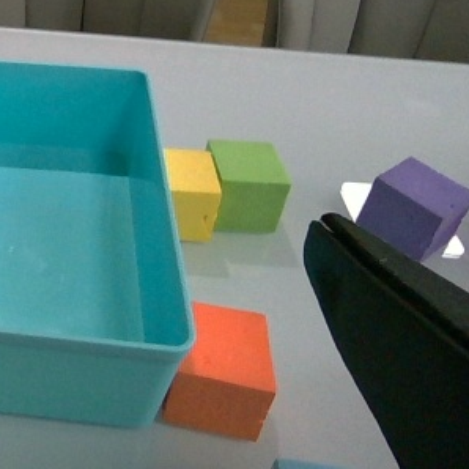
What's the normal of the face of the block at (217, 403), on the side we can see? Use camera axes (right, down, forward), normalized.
[0.05, 0.70, -0.71]
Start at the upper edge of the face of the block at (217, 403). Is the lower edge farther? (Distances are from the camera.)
yes
